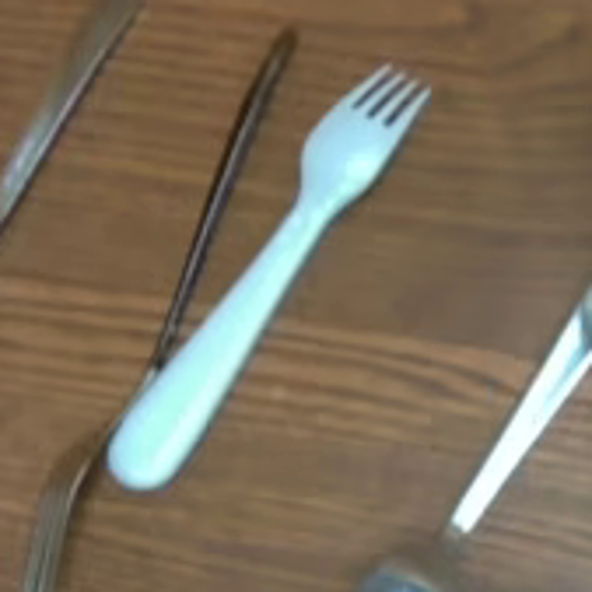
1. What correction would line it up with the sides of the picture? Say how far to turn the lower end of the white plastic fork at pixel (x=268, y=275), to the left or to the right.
Turn it right by 34 degrees
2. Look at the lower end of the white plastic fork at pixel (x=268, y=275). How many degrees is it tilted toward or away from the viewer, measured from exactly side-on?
Toward by 10 degrees
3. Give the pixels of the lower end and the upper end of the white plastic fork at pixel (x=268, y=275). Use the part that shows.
(x=126, y=486) and (x=406, y=71)
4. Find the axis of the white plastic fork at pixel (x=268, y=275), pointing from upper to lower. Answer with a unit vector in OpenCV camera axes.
[-0.53, 0.83, -0.17]
